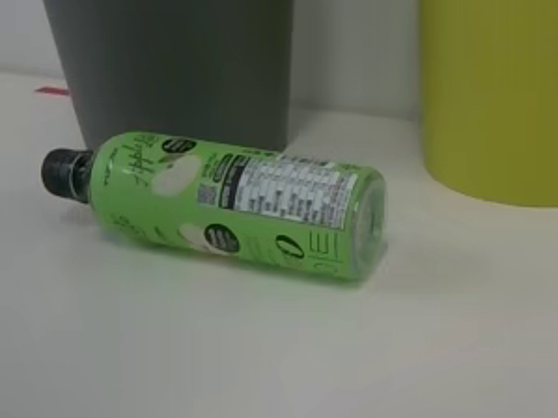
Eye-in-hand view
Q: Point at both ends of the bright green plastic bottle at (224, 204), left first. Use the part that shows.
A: (42, 171) and (384, 233)
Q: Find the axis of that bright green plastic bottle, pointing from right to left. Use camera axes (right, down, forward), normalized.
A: (-0.90, -0.15, 0.41)
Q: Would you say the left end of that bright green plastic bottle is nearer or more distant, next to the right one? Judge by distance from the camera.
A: More distant
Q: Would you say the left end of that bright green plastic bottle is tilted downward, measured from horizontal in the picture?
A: No
